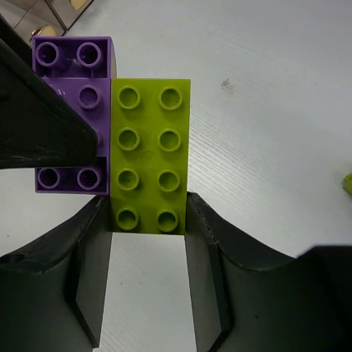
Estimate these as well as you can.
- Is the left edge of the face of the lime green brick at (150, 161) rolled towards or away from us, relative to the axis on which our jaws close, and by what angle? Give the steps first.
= Normal (right, down, forward): (0.03, 0.17, -0.98)
Line between the fingertips: (1.00, -0.01, 0.07)
Result: 2° away.
